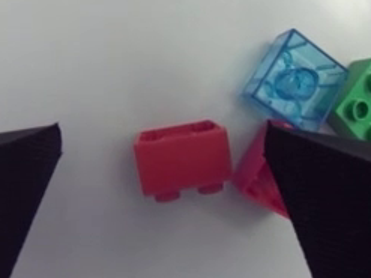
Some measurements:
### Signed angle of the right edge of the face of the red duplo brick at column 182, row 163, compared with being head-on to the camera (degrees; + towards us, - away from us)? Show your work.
Normal (right, down, forward): (0.09, 0.15, -0.98)
Result: -5

